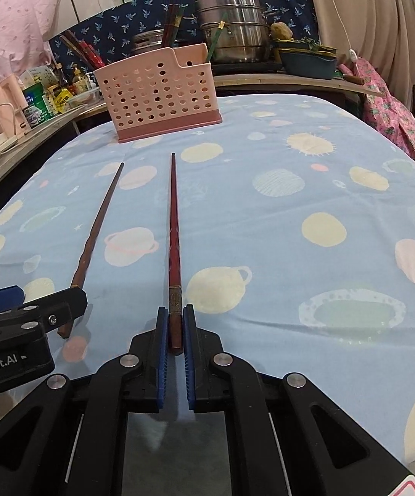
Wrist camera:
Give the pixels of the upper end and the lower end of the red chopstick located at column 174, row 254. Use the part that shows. column 173, row 153 and column 175, row 355
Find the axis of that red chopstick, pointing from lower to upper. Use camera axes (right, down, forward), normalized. (-0.11, -0.69, 0.71)
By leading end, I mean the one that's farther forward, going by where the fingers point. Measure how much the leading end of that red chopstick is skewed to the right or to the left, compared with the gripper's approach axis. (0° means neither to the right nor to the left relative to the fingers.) Left by 1°
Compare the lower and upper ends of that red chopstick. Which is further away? Upper
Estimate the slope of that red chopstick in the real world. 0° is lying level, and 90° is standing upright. 2°
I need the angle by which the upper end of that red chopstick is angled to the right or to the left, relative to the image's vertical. Left by 1°
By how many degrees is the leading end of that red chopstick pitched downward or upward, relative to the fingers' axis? Up by 31°
